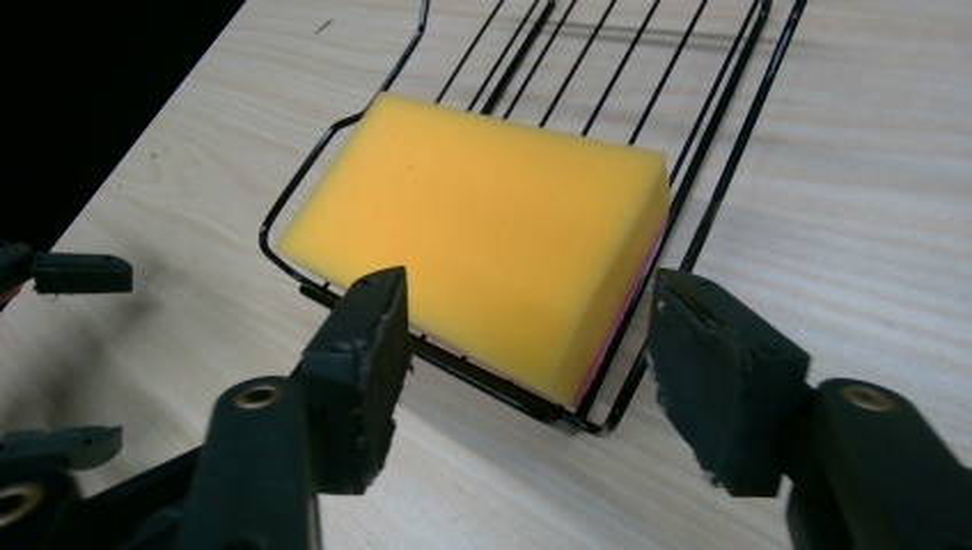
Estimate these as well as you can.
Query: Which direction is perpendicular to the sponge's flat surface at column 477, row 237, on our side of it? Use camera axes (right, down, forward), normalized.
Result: [-0.35, -0.36, -0.86]
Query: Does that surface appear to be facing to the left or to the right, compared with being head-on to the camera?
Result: Left
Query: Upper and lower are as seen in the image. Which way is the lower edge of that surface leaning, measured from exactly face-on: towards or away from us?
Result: Towards
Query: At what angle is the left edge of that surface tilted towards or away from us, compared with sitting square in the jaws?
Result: 21 deg away
